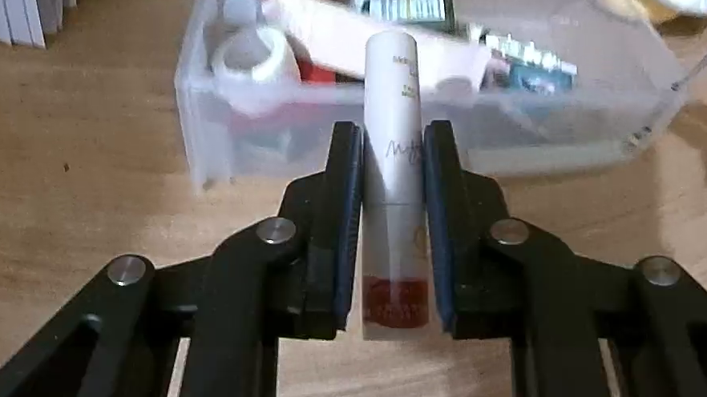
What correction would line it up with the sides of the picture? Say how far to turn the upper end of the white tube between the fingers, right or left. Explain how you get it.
Ends: upper 392,30; lower 397,338
Result: Turn it right by 1°

